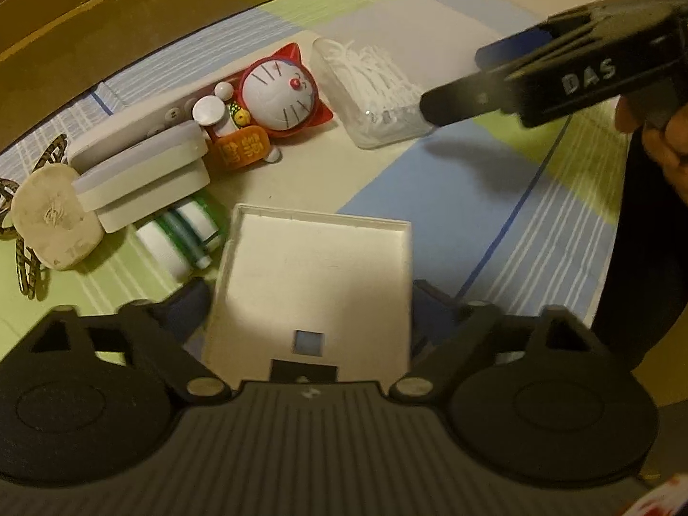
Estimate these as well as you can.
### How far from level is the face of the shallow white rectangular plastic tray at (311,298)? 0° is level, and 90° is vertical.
3°

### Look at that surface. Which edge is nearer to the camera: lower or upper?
The lower edge

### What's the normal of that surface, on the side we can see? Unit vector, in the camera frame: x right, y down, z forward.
(0.05, -0.42, -0.91)

